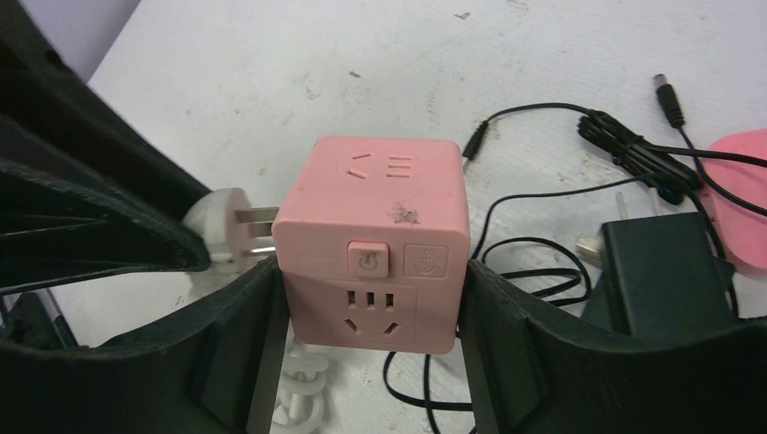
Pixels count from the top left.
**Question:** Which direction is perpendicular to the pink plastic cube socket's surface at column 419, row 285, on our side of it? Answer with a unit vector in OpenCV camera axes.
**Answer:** (-0.11, 0.57, -0.82)

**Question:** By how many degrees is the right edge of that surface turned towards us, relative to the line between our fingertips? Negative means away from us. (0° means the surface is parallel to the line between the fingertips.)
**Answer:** 7

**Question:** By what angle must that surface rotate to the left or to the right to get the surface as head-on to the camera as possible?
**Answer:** Turn it right by 3°

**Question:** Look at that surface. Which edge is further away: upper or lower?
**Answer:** Lower

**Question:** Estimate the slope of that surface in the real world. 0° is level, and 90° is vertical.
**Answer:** 53°

